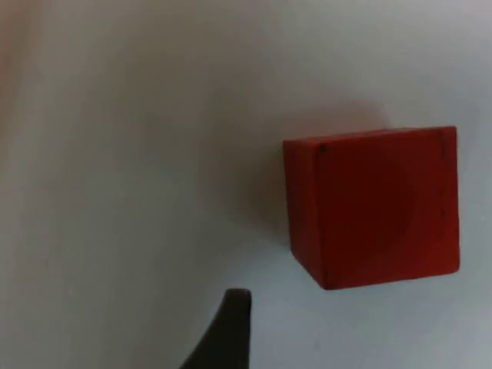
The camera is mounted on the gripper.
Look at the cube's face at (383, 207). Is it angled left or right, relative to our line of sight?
right

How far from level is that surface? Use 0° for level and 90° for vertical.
1°

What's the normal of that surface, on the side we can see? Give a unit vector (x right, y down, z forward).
[0.11, 0.07, -0.99]

